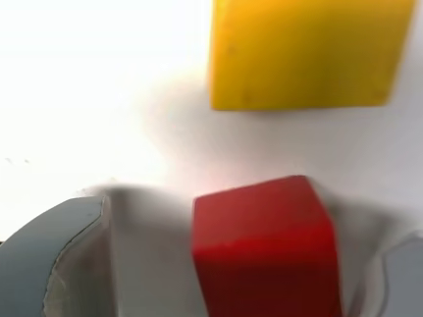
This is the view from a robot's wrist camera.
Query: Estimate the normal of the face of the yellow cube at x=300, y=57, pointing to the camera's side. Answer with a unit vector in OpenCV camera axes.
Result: (0.03, 0.32, -0.95)
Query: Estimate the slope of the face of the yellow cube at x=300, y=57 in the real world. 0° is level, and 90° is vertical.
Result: 1 degree
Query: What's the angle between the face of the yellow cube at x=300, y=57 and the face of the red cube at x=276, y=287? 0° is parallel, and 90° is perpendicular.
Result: 2 degrees
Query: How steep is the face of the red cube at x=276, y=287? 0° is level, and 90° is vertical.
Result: 2 degrees
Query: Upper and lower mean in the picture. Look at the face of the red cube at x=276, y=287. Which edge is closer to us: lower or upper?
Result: Upper
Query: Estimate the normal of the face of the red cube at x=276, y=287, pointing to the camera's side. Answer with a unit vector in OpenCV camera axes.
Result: (0.06, 0.31, -0.95)
